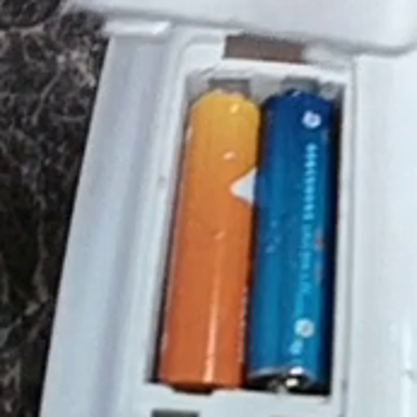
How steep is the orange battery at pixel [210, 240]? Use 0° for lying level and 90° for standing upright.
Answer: 2 degrees
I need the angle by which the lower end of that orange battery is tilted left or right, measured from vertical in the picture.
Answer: Left by 5 degrees
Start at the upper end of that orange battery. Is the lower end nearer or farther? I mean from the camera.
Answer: Nearer
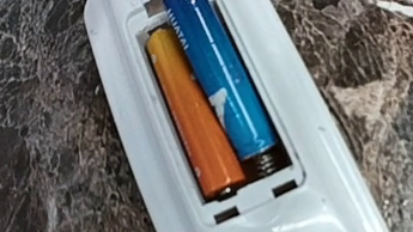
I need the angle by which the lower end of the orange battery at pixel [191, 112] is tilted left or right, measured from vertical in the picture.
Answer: Right by 24 degrees
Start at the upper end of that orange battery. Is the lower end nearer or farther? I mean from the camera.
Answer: Nearer
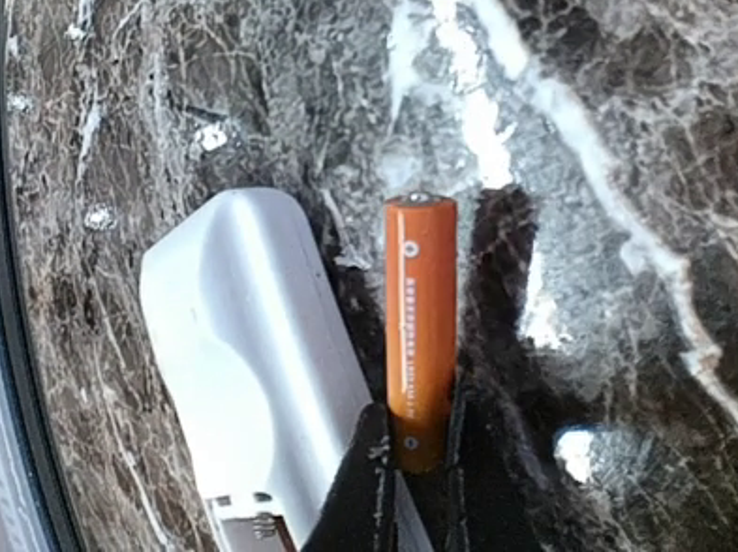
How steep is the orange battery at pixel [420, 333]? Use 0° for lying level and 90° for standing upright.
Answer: 4 degrees
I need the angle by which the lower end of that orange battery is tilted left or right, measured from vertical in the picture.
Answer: Left by 1 degree
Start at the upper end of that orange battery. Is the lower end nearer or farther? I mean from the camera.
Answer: Farther
